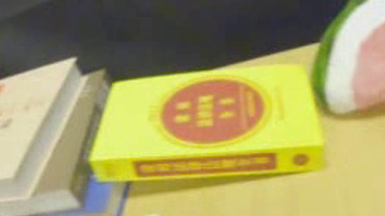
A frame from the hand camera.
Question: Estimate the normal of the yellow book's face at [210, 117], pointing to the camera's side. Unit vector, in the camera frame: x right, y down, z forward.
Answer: x=-0.14, y=-0.78, z=-0.61

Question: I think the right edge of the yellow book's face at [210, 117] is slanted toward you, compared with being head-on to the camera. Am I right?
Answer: yes

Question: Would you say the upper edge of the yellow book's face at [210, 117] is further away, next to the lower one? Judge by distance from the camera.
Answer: yes

